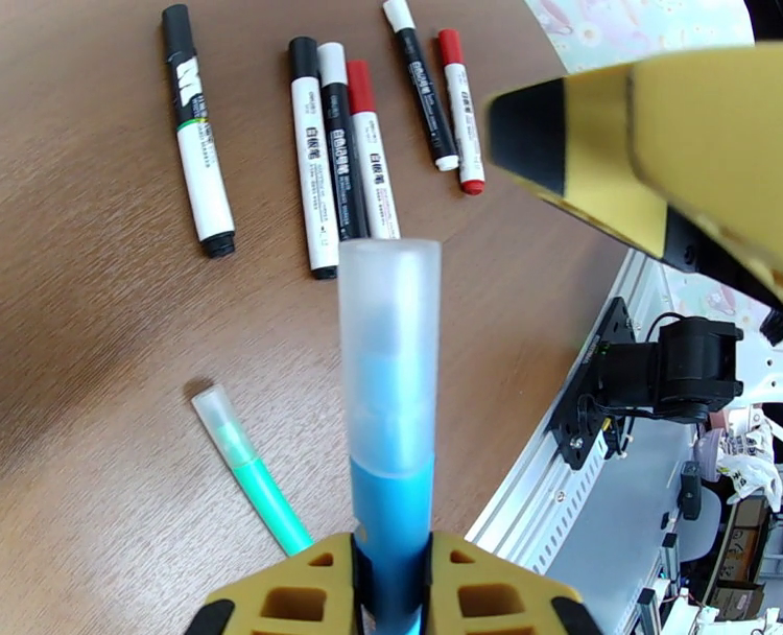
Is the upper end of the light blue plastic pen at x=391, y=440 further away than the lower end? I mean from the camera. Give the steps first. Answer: Ends: upper x=386, y=239; lower x=396, y=634
Axis, lower to upper (right, down, forward): [-0.02, -0.97, -0.26]
Result: no
